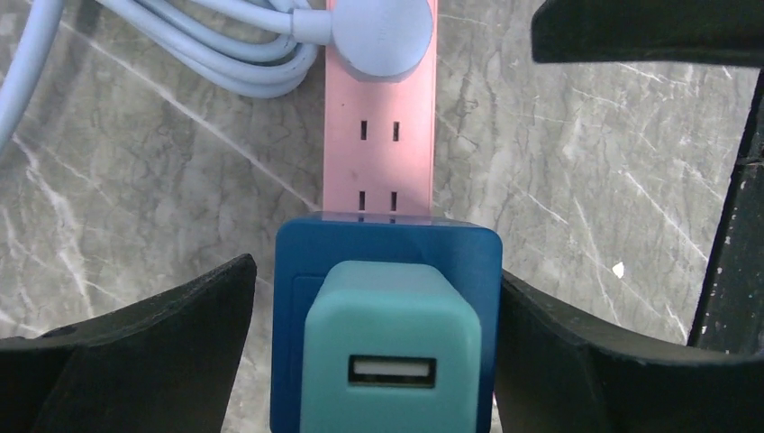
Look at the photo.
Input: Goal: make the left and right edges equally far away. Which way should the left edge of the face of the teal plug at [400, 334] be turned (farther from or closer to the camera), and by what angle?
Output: turn it farther from the camera by 5°
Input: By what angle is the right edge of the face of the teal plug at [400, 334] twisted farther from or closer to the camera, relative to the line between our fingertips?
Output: farther by 2°
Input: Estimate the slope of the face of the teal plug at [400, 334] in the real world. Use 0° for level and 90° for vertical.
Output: 15°
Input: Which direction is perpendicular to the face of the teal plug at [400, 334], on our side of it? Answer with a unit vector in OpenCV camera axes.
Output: (0.04, -0.02, -1.00)
